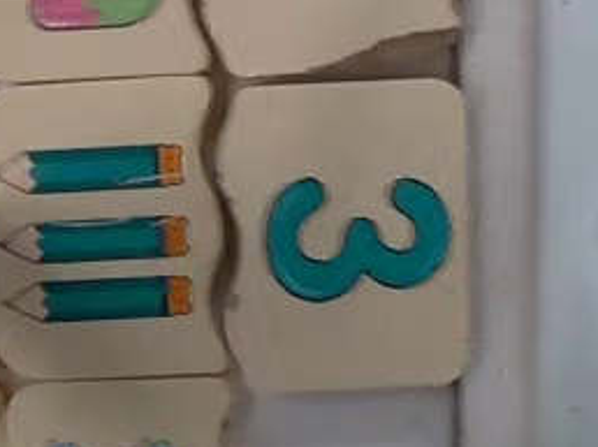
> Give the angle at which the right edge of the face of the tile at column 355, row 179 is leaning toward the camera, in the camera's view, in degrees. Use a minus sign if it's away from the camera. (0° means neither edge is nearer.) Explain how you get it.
Normal (right, down, forward): [0.06, 0.20, -0.98]
Result: -7
